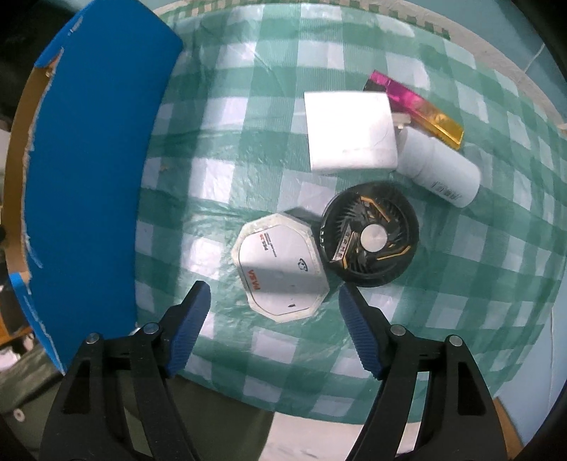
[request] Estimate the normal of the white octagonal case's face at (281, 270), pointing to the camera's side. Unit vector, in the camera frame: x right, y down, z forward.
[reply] [-0.17, 0.11, -0.98]
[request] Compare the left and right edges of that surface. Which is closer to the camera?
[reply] Right.
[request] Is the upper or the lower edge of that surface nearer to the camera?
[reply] Upper.
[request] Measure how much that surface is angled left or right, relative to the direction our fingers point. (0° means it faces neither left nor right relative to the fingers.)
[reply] 12 deg left.
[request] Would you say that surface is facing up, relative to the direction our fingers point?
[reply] Yes.
